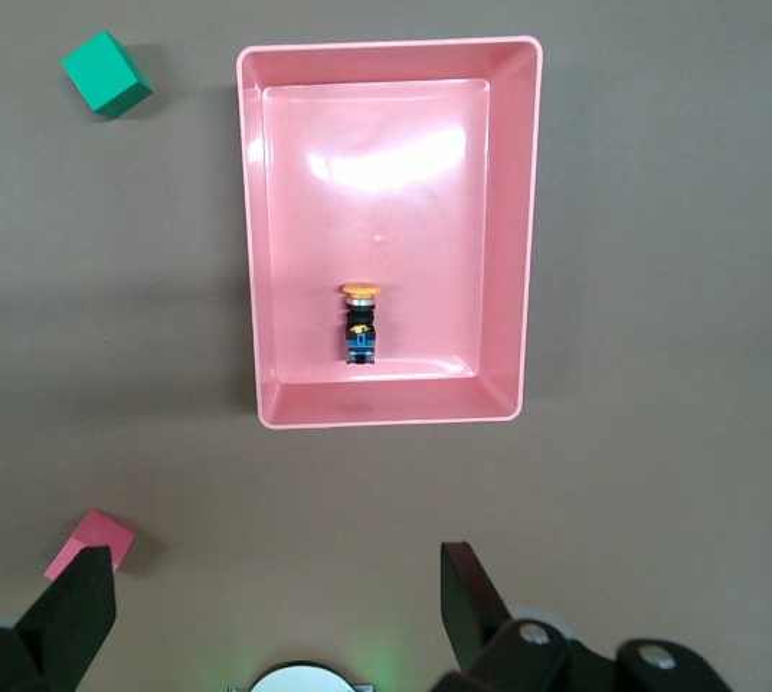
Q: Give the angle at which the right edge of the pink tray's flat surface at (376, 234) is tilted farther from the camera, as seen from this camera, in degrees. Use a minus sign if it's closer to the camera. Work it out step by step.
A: Normal (right, down, forward): x=0.11, y=0.26, z=-0.96
Result: 6
